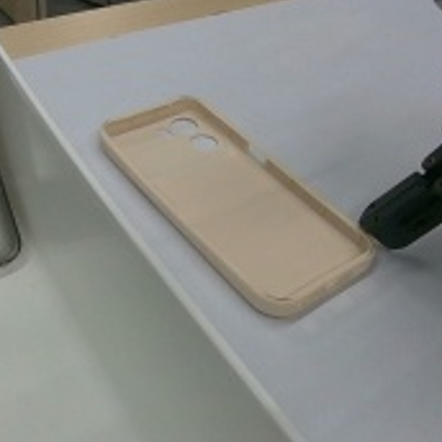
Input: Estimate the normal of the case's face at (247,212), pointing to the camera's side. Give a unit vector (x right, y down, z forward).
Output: (0.16, -0.71, -0.68)
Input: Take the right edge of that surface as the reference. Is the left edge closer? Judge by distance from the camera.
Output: Yes.
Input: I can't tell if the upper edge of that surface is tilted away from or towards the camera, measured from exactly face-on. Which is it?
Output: Away from the camera.
